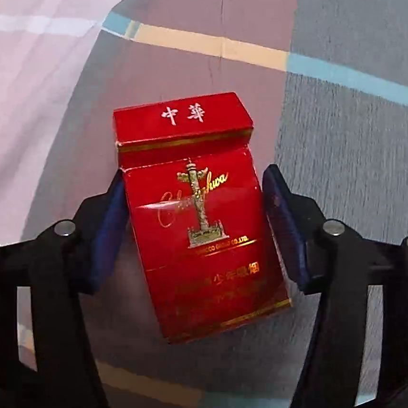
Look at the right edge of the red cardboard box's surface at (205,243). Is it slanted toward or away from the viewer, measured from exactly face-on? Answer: Away
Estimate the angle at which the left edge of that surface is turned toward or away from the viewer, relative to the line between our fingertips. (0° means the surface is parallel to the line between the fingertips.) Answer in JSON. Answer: {"direction": "toward", "degrees": 9}
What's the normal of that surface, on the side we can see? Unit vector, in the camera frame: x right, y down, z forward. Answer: [0.18, -0.08, -0.98]
